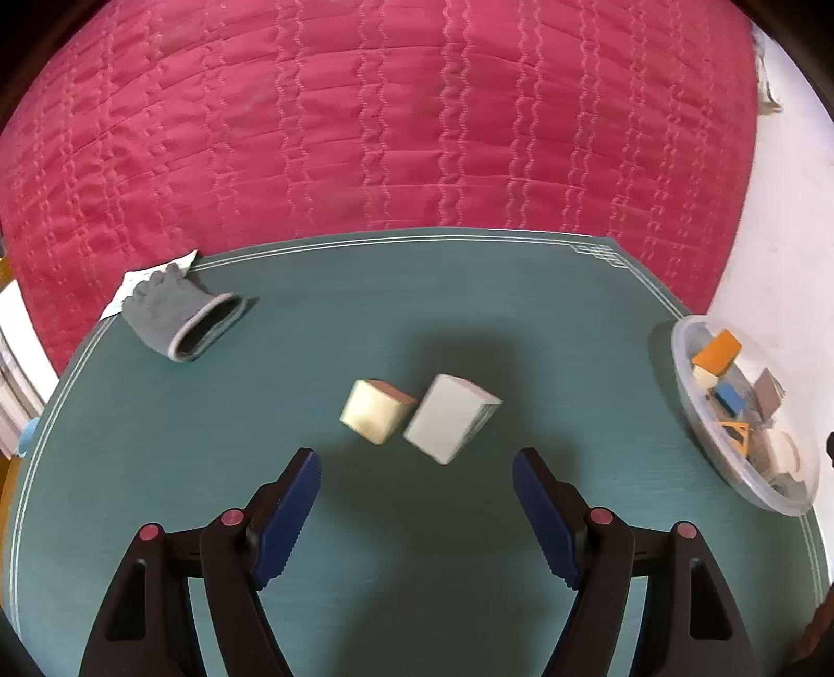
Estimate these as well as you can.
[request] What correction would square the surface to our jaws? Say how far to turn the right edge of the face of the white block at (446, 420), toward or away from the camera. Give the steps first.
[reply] Normal (right, down, forward): x=-0.39, y=-0.16, z=-0.91
Line between the fingertips: x=1.00, y=0.01, z=0.01
Result: Turn it 23° away from the camera
